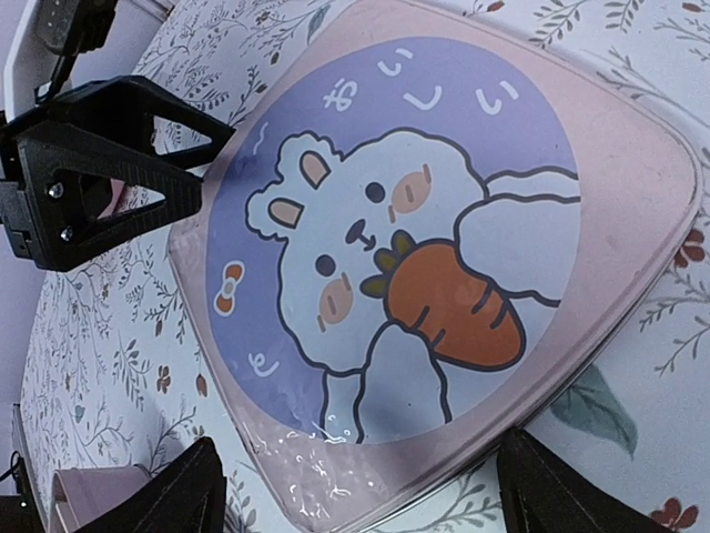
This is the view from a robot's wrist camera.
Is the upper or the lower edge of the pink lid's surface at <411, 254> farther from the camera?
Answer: upper
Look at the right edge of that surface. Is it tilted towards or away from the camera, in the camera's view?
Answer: towards
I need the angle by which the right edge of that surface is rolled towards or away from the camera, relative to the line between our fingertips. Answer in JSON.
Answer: {"direction": "towards", "degrees": 31}
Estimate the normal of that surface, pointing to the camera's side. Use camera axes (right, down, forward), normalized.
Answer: [-0.53, -0.22, -0.82]
